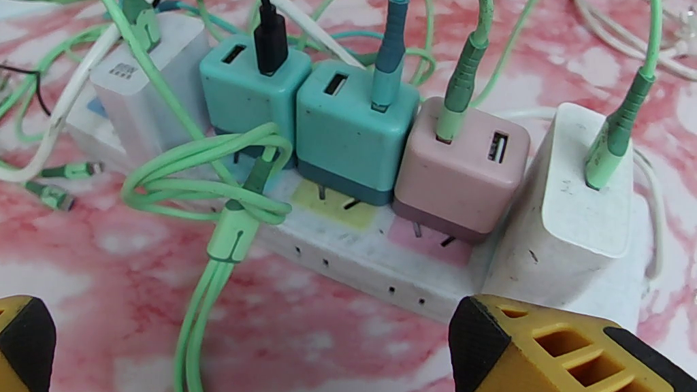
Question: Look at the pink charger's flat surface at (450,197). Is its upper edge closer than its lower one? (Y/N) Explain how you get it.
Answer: Normal (right, down, forward): [-0.44, 0.76, -0.48]
Result: Y

